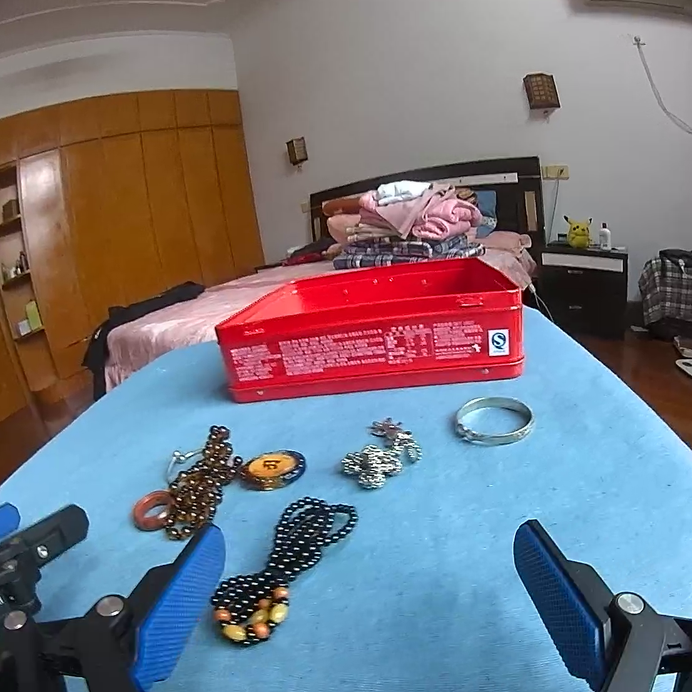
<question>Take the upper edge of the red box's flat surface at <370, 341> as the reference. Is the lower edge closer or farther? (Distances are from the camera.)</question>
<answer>farther</answer>
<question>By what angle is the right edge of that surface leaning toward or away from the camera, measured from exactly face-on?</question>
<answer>toward by 7°</answer>
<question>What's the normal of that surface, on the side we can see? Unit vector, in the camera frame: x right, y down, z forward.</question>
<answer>(-0.17, 0.30, -0.94)</answer>
